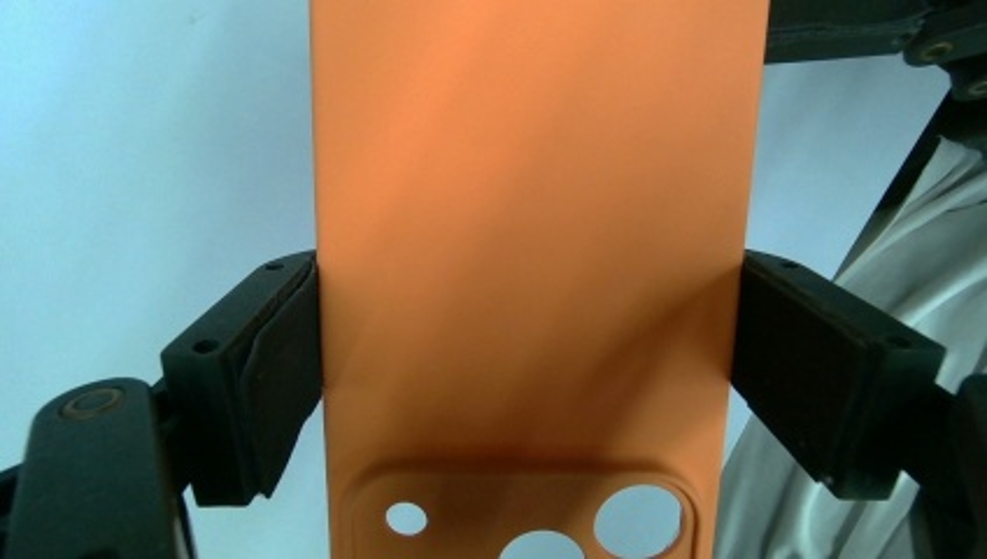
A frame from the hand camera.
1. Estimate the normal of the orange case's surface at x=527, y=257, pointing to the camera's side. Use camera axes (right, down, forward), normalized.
(0.02, 0.15, -0.99)
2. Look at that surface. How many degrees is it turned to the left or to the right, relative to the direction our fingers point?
to the right by 1 degree
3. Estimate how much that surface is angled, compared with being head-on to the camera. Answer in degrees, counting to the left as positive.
-5
